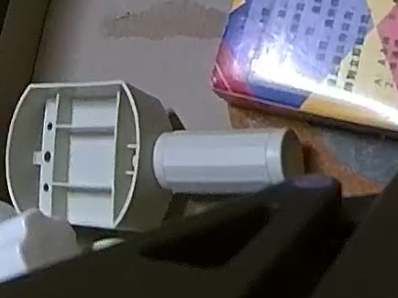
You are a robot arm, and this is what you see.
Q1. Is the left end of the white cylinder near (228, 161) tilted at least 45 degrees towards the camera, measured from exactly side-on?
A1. Nope.

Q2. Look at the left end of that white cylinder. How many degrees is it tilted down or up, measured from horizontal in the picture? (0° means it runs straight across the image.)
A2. 5 degrees down.

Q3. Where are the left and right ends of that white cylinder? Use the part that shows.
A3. (154, 167) and (303, 154)

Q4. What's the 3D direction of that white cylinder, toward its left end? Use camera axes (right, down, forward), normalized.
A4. [-0.87, 0.10, 0.48]

